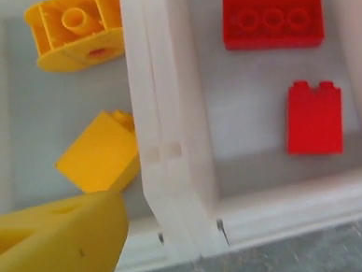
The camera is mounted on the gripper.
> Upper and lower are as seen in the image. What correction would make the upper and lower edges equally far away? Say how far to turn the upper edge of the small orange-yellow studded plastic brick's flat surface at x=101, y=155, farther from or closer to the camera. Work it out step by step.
Normal (right, down, forward): (-0.23, -0.06, -0.97)
Result: Turn it closer to the camera by 1°
